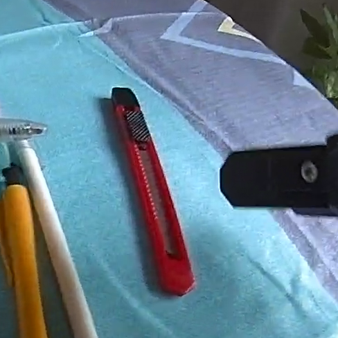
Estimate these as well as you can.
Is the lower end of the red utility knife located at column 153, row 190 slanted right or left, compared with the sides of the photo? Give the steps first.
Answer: Ends: lower column 180, row 296; upper column 118, row 87
Result: right
